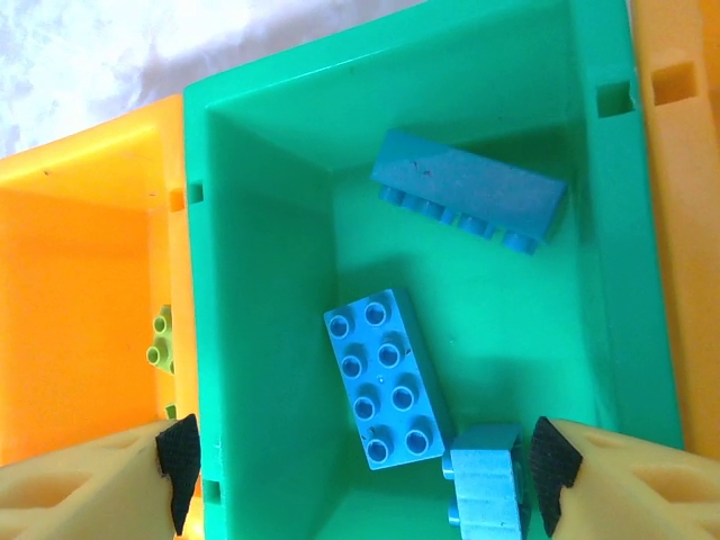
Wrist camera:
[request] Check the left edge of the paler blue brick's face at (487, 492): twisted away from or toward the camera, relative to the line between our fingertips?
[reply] Away
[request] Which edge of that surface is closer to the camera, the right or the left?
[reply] Right
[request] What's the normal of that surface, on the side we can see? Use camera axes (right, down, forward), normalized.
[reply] x=-0.39, y=-0.06, z=-0.92
